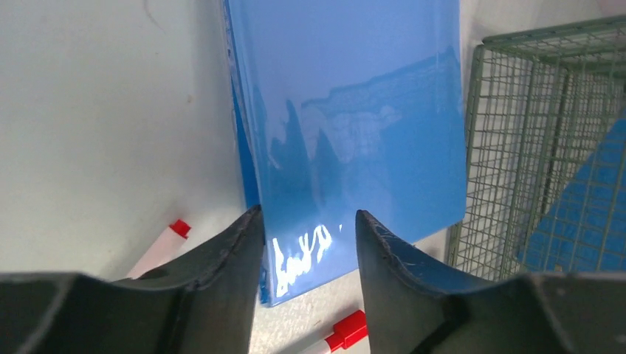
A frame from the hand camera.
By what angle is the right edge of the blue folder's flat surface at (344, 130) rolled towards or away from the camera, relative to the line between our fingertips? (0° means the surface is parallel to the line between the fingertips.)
away by 32 degrees
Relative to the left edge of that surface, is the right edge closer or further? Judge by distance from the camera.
further
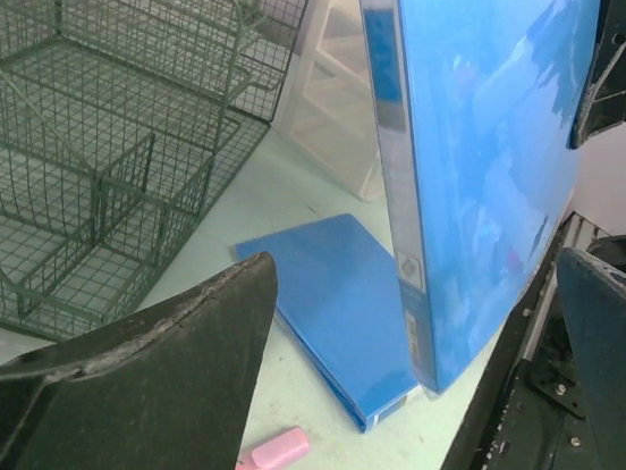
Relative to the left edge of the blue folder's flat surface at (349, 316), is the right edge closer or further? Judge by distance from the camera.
further
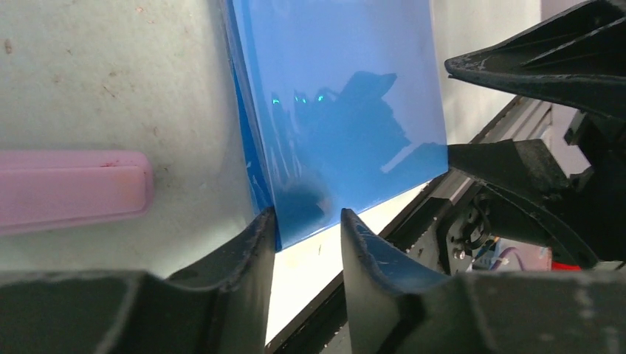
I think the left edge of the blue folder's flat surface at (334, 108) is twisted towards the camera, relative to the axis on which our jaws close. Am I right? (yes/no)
yes
